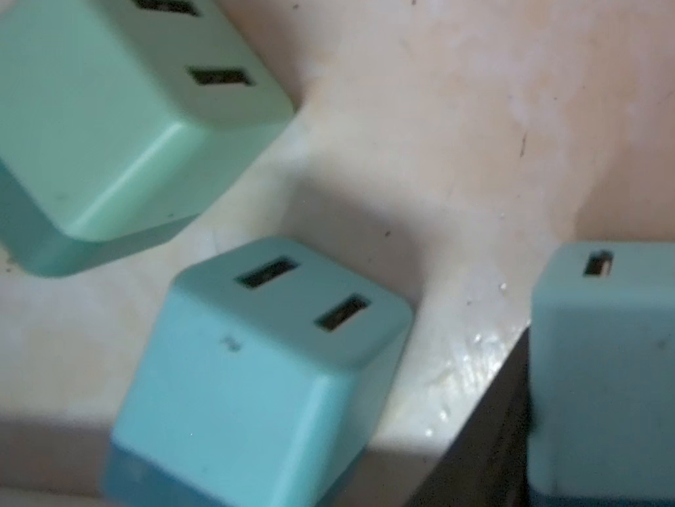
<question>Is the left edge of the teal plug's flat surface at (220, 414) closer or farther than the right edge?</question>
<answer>Farther</answer>
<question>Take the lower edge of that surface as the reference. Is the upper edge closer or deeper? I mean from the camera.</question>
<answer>Closer</answer>
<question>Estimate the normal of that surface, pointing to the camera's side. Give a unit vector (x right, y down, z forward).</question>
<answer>(-0.59, 0.26, -0.76)</answer>
